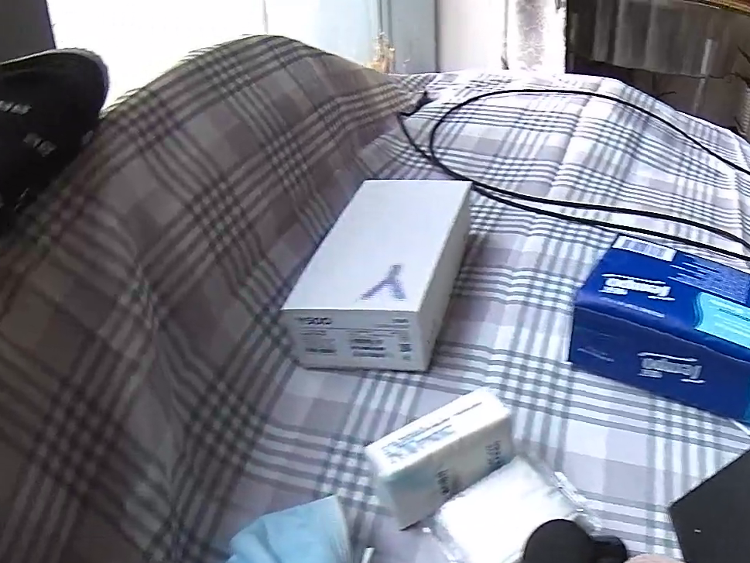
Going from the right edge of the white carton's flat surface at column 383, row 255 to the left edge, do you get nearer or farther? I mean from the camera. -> Farther.
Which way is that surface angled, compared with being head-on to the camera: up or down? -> Up.
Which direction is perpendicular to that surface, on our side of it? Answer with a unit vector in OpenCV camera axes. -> x=-0.15, y=-0.80, z=-0.57
